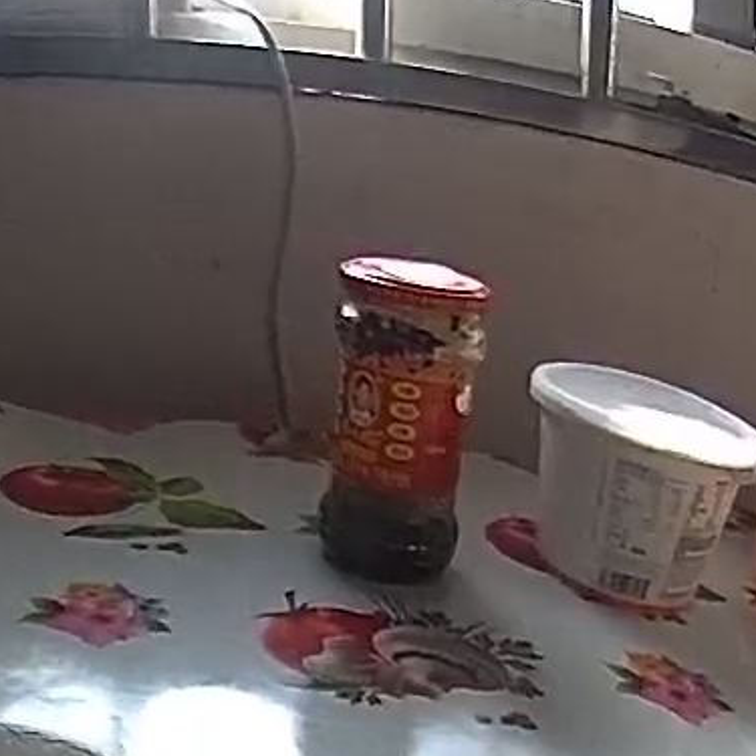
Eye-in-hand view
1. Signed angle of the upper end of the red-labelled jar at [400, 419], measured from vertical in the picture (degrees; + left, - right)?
-6
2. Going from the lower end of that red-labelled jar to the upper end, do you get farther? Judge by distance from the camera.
no
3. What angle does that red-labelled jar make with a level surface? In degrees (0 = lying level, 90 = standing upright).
89°
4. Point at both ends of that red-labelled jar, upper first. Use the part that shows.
[414, 258] and [380, 581]
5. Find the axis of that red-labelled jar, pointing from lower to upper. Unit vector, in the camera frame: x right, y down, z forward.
[0.12, -0.96, -0.25]
